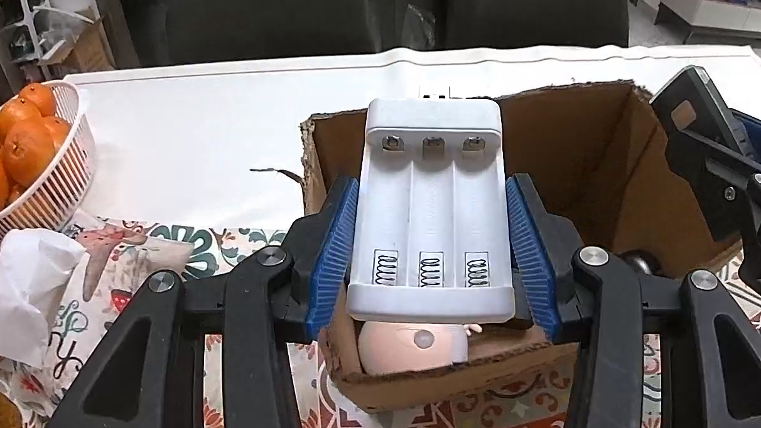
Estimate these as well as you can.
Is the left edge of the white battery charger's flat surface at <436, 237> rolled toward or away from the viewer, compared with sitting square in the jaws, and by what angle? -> Away from the viewer by 1°
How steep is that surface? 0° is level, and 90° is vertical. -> 12°
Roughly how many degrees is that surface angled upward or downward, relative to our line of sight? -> Upward by 20°
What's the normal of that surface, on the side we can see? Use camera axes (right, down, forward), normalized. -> (-0.11, -0.40, -0.91)
